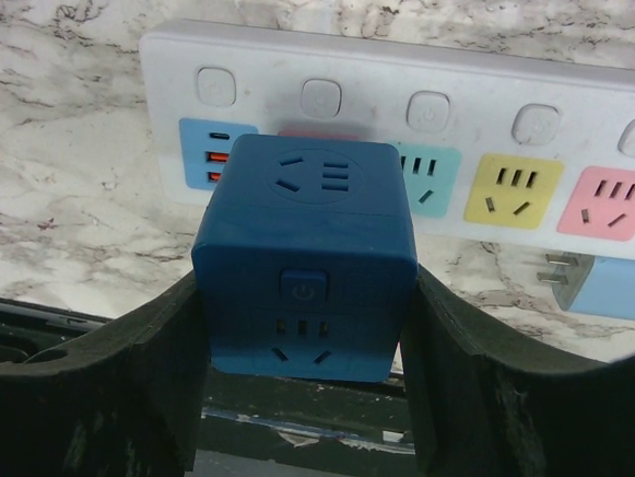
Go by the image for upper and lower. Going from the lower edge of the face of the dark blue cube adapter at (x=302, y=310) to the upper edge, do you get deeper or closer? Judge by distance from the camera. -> Closer.
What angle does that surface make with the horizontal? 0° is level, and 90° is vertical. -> 4°.
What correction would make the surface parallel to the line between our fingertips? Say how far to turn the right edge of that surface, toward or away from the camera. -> Turn it 1° away from the camera.
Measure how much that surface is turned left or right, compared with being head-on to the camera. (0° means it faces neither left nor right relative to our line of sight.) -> 6° left.
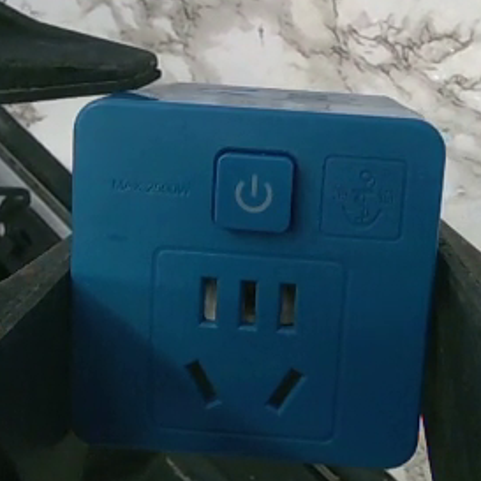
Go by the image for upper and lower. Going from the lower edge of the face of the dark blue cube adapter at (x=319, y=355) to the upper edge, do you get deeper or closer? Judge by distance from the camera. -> Closer.
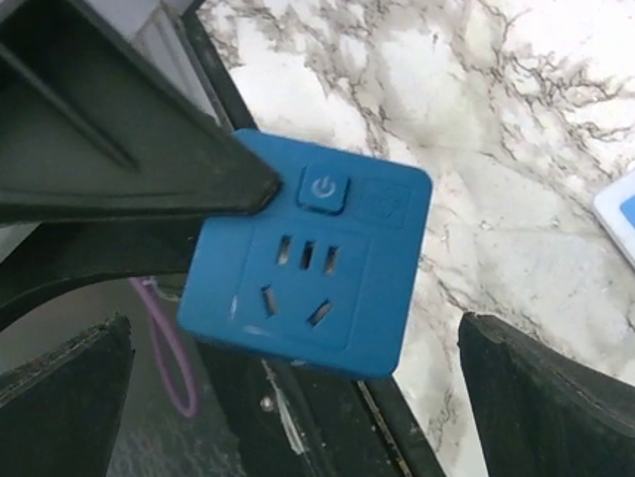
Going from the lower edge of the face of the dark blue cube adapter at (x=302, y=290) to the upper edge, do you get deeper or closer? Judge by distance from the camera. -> Deeper.
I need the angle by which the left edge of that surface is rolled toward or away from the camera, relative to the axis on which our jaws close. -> 1° toward the camera.
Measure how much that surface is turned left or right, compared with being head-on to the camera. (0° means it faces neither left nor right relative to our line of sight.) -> 2° left.
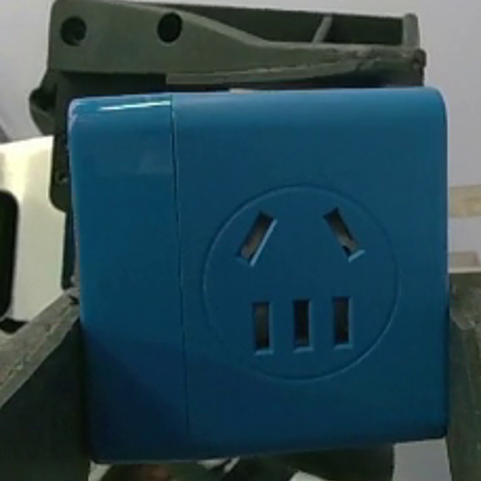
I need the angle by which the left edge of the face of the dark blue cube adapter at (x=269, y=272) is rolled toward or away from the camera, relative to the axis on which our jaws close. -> 7° toward the camera.
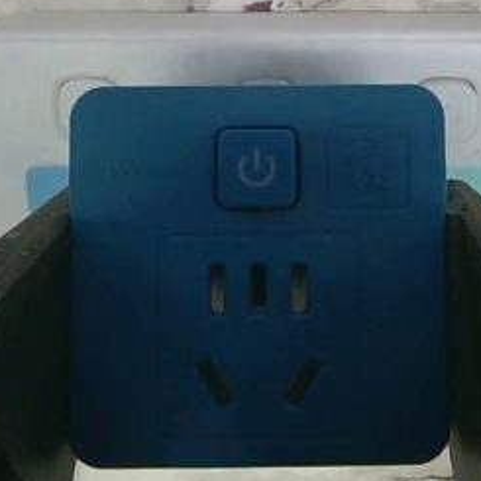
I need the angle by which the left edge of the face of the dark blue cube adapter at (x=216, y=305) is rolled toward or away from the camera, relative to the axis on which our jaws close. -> 4° toward the camera.
